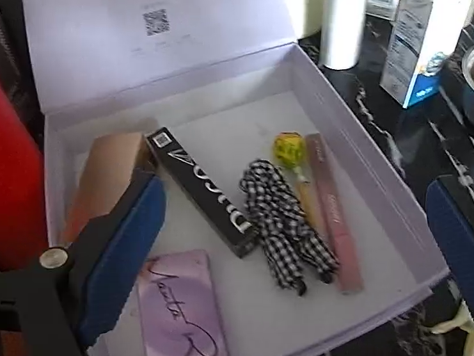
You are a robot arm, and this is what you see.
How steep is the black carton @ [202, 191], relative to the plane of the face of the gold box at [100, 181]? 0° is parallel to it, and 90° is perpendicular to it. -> 9°
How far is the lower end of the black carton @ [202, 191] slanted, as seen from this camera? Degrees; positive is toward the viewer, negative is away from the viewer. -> 31
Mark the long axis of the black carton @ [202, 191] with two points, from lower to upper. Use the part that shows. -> [255, 248] and [151, 132]
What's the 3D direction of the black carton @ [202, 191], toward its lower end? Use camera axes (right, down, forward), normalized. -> (0.62, 0.63, -0.46)
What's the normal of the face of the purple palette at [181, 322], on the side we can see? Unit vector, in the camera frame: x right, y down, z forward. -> (-0.08, -0.53, -0.84)
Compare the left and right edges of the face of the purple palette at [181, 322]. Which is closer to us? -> right
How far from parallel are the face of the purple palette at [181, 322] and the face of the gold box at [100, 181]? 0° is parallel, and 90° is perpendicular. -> 10°
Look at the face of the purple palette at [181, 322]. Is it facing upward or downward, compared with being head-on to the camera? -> up
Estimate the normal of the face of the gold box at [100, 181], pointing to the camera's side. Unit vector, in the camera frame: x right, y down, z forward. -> (-0.20, -0.61, -0.76)
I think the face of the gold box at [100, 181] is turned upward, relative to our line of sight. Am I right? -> yes
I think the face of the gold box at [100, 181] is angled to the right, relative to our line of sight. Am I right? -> no
